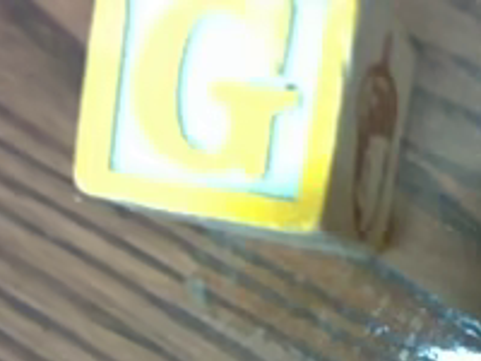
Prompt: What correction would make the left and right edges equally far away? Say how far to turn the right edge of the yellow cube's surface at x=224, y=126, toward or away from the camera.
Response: turn it 24 deg away from the camera

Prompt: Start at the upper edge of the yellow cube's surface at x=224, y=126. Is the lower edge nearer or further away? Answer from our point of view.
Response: nearer

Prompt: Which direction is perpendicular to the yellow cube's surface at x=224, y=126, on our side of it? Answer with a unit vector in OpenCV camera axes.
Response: x=-0.38, y=-0.17, z=-0.91

